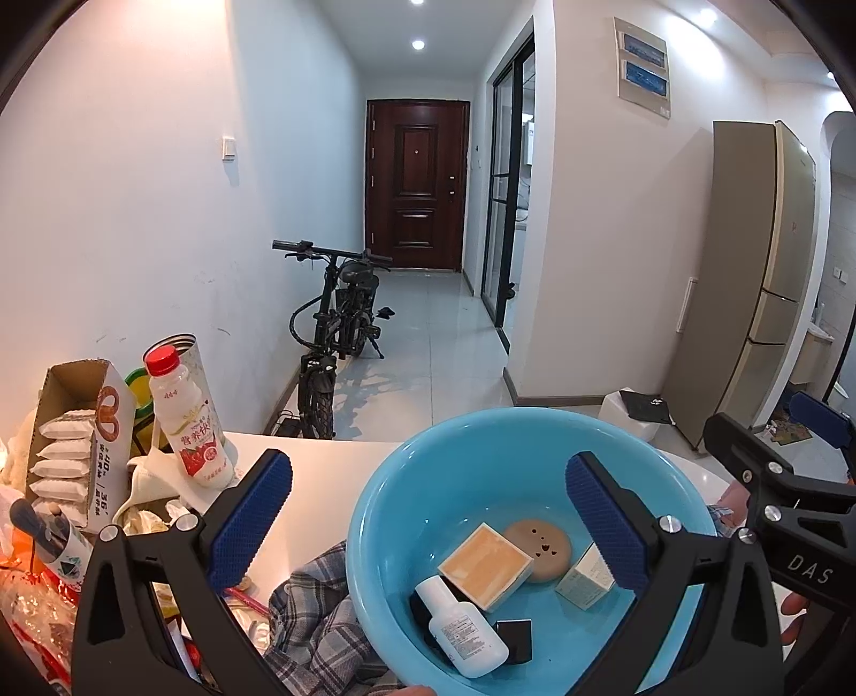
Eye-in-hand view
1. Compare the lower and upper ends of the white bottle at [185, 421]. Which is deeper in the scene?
the lower end
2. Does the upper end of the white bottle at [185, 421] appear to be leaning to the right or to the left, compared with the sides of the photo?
to the left
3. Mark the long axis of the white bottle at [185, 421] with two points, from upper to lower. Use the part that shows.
[157, 348] and [220, 490]
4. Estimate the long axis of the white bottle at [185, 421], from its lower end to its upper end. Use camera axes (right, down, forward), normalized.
x=-0.02, y=-0.91, z=-0.42
